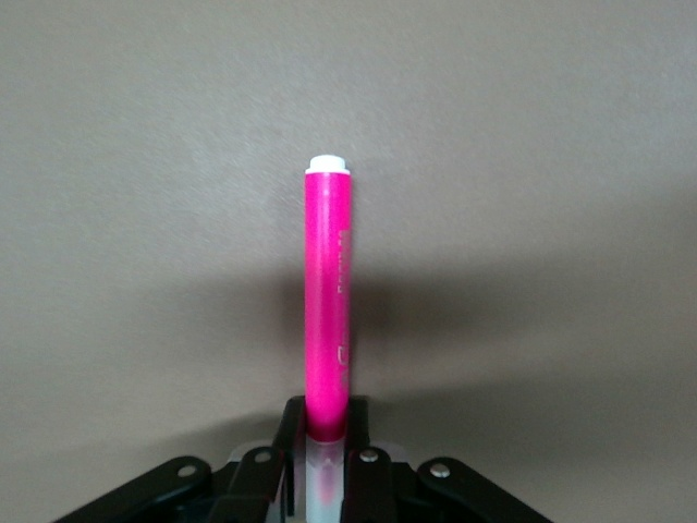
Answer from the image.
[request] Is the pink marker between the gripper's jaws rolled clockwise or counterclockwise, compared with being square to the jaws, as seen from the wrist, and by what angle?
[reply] clockwise by 2 degrees
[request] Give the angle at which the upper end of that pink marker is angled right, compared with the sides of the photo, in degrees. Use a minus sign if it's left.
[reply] 0
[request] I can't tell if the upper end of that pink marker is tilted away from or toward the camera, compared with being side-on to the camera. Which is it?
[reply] toward the camera
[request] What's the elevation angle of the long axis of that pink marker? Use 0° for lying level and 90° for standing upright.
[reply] 3 degrees
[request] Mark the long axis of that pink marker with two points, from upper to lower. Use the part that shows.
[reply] (328, 155) and (327, 441)
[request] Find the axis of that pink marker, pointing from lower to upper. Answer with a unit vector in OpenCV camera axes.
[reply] x=0.01, y=-0.99, z=-0.16
